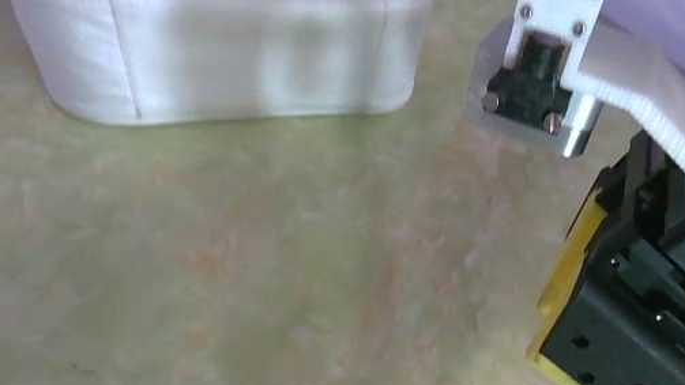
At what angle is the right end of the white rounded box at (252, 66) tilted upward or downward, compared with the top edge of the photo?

up by 2°

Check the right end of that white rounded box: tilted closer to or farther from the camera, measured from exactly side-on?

farther

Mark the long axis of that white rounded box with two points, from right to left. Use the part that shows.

(432, 59) and (37, 75)

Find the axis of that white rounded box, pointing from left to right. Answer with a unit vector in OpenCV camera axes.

[0.96, -0.14, 0.25]

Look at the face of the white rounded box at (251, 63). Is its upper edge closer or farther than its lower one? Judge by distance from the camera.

closer

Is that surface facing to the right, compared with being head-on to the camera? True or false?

true

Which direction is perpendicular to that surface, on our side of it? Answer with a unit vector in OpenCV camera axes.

[0.28, 0.72, -0.63]

